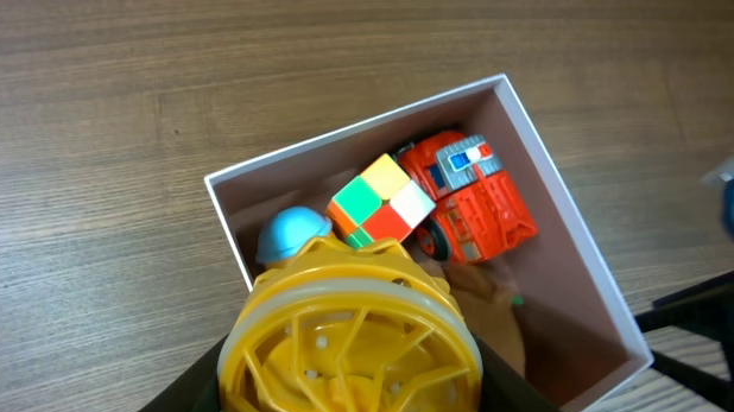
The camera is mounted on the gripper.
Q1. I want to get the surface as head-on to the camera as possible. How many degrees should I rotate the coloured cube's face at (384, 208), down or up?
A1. Turn it down by 12°

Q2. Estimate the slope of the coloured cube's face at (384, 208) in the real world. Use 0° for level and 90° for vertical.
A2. 2°

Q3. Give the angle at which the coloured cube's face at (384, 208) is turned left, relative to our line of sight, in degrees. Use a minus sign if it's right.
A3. -16

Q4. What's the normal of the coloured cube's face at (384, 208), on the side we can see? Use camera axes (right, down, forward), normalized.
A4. [0.23, -0.20, -0.95]

